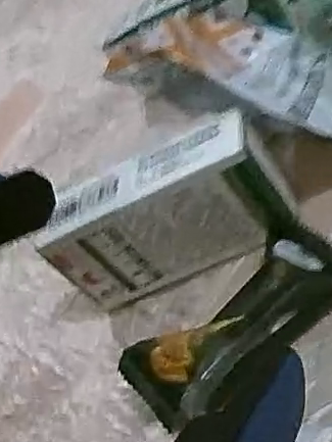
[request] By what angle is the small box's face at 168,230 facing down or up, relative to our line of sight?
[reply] down by 46 degrees
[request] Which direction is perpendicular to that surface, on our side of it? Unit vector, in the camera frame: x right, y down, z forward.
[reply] x=-0.06, y=0.70, z=-0.71
